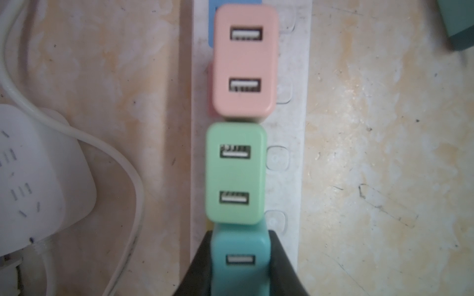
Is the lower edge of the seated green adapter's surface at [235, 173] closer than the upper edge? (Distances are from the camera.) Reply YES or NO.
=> NO
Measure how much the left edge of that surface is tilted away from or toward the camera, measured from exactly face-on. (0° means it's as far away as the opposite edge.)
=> Away from the camera by 3°
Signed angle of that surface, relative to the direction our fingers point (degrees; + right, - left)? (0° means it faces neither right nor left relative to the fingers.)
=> -2
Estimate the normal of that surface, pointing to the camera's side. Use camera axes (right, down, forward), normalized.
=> x=-0.05, y=0.10, z=-0.99
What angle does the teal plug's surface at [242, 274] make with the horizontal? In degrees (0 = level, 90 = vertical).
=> 4°
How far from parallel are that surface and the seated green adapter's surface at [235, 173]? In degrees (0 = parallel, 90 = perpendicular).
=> 3°
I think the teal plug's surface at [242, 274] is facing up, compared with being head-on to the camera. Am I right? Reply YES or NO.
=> NO
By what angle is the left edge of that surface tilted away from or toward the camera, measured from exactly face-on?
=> 0°
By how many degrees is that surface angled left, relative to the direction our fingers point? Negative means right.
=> 1
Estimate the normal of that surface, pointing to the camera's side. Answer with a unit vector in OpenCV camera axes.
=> x=-0.02, y=0.15, z=-0.99
